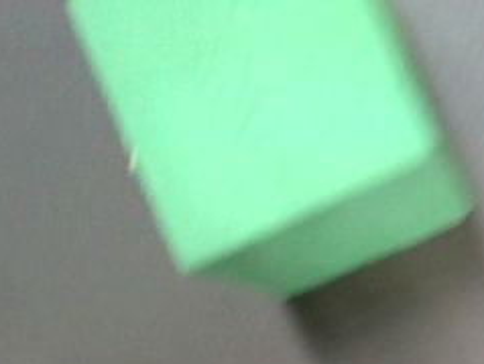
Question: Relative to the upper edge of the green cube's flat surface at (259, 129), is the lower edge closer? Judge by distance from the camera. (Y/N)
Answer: Y

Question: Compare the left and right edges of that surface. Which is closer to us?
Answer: right

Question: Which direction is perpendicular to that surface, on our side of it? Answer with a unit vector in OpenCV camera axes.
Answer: [-0.39, -0.18, -0.90]

